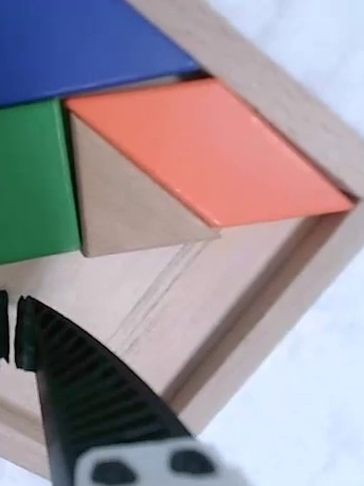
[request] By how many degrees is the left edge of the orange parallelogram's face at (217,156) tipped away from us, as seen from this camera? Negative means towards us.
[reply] -23
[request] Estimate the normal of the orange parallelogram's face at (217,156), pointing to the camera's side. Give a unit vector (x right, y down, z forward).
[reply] x=0.32, y=0.28, z=-0.91
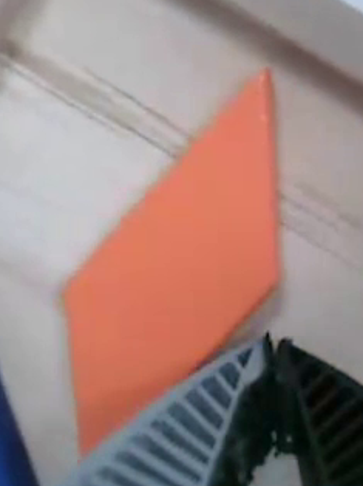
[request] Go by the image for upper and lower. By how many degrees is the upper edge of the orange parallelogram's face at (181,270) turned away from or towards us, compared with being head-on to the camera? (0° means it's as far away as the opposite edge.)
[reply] Towards by 11°
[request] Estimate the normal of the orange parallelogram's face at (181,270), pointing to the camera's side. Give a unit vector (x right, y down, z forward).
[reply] x=-0.21, y=0.15, z=-0.97
